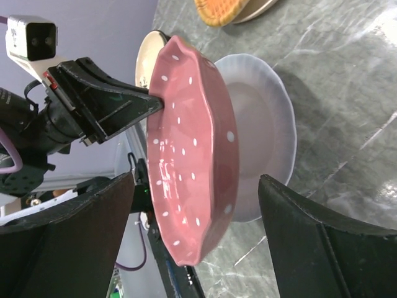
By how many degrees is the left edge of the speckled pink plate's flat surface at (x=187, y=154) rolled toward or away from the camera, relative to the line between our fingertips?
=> Away from the camera by 68 degrees.
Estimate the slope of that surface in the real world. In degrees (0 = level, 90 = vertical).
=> 12 degrees.
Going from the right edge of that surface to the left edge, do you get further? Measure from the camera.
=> Yes.
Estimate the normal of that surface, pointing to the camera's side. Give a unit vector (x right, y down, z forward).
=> (-0.94, 0.06, -0.35)
